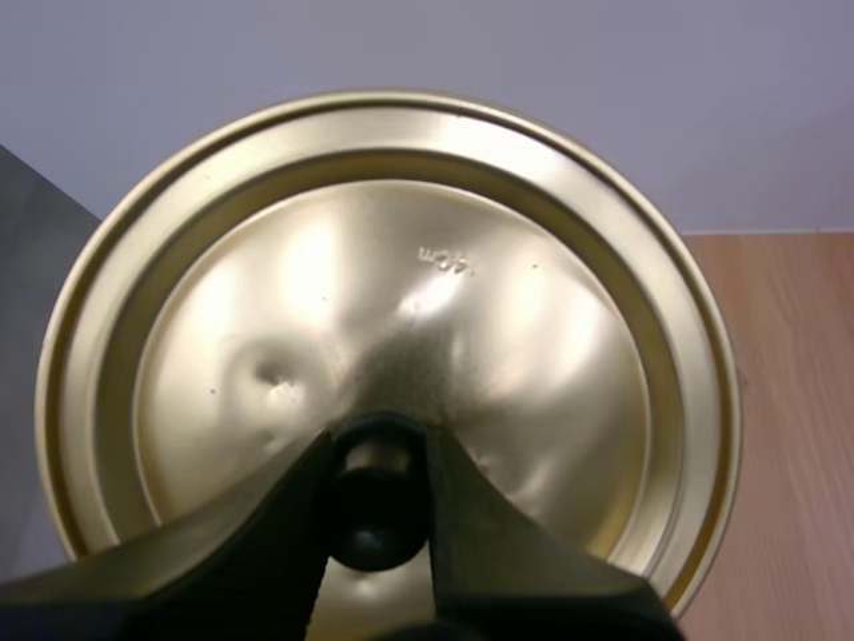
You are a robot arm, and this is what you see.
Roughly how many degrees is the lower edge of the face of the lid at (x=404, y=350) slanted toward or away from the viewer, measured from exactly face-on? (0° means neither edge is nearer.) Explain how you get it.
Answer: Normal (right, down, forward): (-0.02, 0.00, -1.00)
Result: 3 degrees away from the viewer
